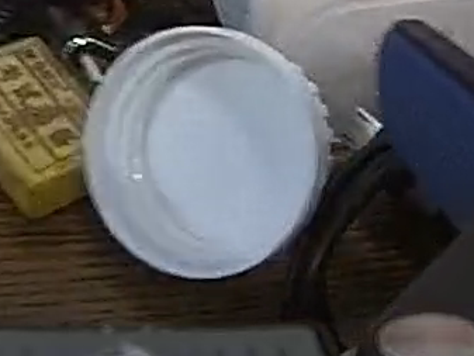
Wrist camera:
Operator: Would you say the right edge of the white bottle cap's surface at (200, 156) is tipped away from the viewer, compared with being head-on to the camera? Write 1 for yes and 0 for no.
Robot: 0
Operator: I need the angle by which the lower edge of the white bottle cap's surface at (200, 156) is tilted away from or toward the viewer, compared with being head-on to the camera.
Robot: 2 degrees away
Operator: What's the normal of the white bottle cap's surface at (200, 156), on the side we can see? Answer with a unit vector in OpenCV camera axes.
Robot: x=-0.36, y=0.05, z=-0.93
